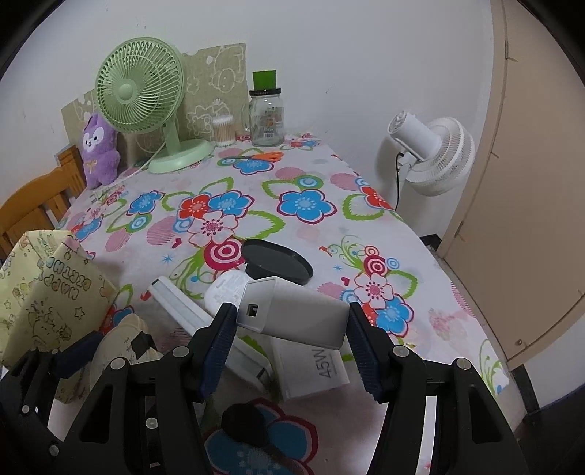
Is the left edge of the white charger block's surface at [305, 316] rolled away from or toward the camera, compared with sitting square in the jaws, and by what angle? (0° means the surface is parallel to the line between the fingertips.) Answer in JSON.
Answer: {"direction": "toward", "degrees": 28}
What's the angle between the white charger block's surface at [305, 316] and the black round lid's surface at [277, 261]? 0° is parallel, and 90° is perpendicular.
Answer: 46°.
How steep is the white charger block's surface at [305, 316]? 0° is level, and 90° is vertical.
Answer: 46°.
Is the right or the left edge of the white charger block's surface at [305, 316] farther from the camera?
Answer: The right edge.
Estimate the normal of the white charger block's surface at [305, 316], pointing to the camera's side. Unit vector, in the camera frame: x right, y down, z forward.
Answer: (0.48, -0.17, -0.86)
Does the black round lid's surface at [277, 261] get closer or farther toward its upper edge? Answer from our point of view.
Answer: Farther.
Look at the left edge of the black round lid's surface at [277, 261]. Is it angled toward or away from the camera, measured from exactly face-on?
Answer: Toward.
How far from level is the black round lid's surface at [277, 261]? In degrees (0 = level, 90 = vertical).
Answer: 31°.
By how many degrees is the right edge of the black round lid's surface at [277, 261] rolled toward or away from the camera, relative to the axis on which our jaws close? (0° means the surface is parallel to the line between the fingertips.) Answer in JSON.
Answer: {"direction": "away", "degrees": 25}
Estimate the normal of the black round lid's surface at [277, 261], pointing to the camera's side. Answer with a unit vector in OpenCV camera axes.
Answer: (0.43, -0.80, -0.41)
